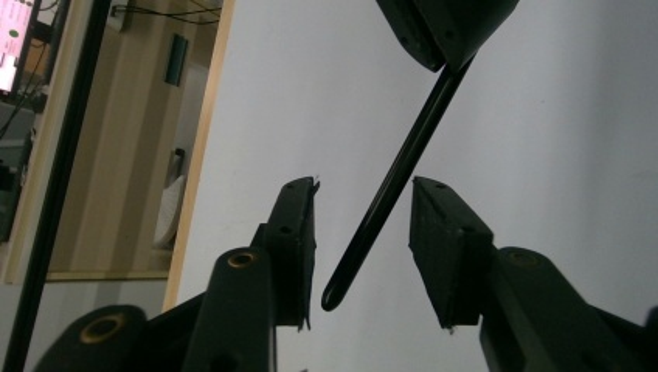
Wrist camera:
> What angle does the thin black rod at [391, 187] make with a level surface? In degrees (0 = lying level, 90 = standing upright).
7°.
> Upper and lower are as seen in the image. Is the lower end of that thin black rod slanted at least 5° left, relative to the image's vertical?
Yes.
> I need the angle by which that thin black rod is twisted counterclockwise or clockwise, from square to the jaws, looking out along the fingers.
28° clockwise.
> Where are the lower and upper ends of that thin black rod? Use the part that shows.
[325, 309] and [460, 57]
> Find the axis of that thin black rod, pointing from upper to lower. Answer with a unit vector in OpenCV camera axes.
(-0.46, 0.88, 0.09)
